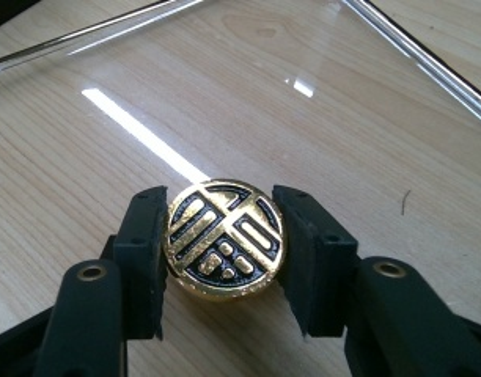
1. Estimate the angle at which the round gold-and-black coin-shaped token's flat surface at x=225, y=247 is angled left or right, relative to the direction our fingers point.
Left by 8 degrees.
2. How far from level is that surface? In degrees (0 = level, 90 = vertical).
2 degrees.
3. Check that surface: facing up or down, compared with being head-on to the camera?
Up.
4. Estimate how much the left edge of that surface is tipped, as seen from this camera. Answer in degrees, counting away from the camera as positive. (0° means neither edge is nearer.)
0
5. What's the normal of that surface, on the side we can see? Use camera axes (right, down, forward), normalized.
x=0.04, y=-0.43, z=-0.90
